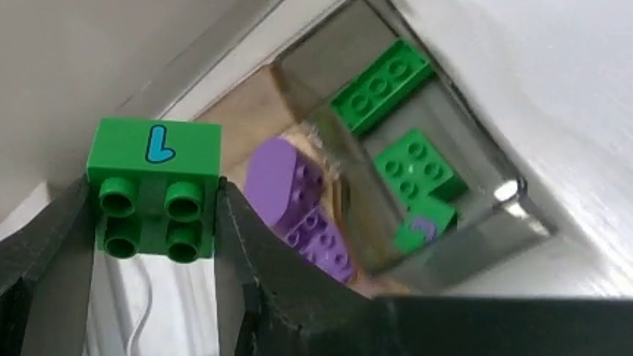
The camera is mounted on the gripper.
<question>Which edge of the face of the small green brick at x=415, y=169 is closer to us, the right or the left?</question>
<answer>the right edge</answer>
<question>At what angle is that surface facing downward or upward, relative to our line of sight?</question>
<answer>upward by 27 deg</answer>
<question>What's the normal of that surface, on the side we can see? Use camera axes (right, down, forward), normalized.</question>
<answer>(-0.55, -0.40, -0.73)</answer>
